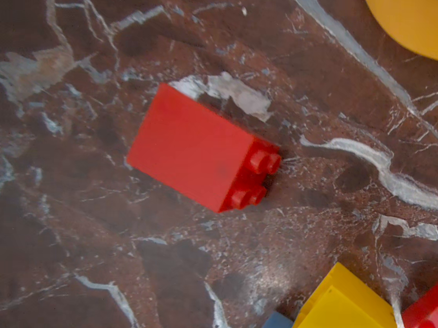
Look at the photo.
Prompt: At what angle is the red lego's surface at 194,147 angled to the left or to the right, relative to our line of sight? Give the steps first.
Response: Normal (right, down, forward): [-0.46, -0.02, -0.89]
Result: 31° left

